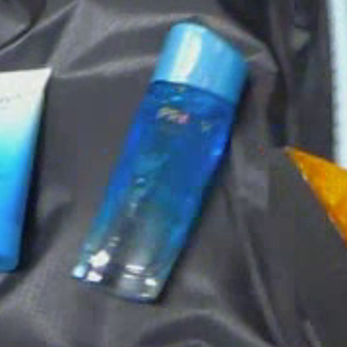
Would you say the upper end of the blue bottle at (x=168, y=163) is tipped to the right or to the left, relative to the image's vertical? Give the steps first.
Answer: Ends: upper (x=215, y=28); lower (x=115, y=295)
Result: Right
